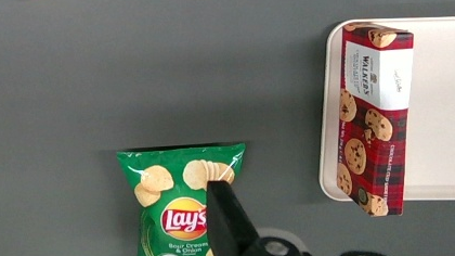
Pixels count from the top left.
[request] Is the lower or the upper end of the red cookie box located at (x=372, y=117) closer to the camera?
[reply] upper
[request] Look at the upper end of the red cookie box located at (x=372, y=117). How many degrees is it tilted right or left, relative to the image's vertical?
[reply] 3 degrees right
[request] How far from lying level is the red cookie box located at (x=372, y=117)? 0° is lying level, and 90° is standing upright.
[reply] 3 degrees
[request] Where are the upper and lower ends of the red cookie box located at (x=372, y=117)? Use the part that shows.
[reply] (x=377, y=24) and (x=367, y=214)
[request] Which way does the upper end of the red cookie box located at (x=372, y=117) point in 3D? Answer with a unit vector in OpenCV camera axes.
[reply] x=0.03, y=-0.95, z=-0.31
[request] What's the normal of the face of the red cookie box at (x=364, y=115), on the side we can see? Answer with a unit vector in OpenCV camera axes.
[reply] x=-0.97, y=0.06, z=-0.24
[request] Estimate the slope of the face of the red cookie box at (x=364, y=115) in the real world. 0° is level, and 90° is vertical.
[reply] 89 degrees
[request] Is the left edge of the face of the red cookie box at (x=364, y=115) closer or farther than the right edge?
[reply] farther
